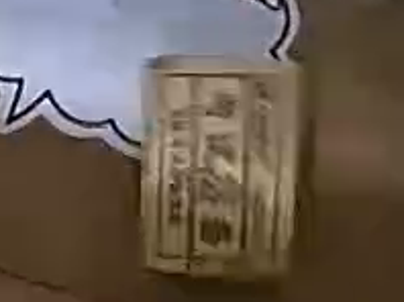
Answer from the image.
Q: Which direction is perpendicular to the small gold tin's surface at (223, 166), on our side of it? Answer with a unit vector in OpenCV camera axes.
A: x=0.00, y=0.12, z=-0.99
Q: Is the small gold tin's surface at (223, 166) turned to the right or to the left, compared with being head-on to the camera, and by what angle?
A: 1 degree to the right
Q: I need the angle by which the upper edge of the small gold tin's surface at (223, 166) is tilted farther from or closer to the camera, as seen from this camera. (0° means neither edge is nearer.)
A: 7 degrees closer to the camera
